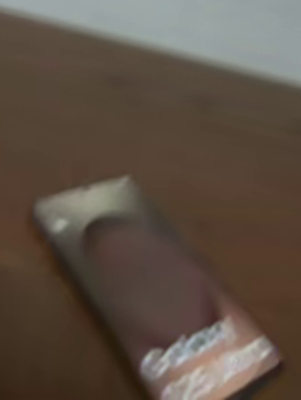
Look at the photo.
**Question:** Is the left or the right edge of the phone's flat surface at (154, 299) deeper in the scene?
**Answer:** right

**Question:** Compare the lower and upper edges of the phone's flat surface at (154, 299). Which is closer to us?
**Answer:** lower

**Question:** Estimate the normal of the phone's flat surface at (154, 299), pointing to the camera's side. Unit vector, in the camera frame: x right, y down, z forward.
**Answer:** x=0.21, y=-0.74, z=-0.64

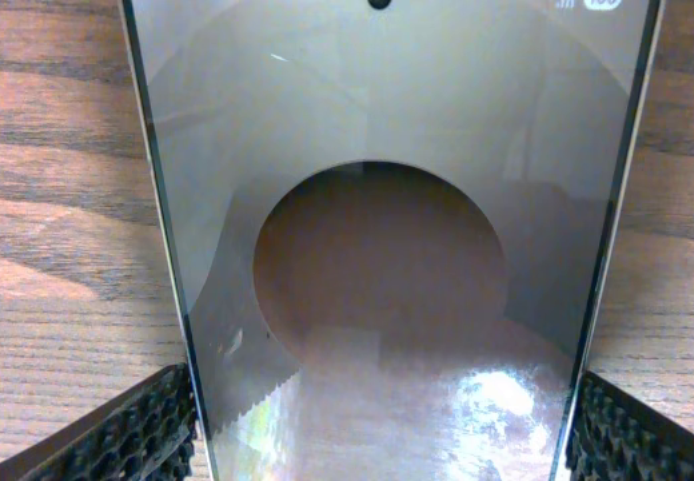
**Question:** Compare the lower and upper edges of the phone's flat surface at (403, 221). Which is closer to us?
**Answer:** upper

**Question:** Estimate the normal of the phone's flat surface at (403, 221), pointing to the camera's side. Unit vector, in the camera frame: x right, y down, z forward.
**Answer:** x=-0.13, y=0.38, z=-0.92

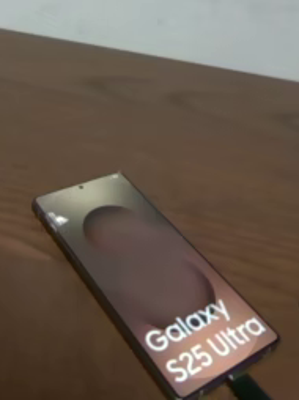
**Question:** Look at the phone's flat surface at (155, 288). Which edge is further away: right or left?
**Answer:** right

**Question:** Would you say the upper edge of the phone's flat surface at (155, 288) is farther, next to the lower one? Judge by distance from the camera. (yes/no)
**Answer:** yes

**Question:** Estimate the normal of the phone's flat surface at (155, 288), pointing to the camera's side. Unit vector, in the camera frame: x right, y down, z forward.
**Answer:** x=0.19, y=-0.74, z=-0.64

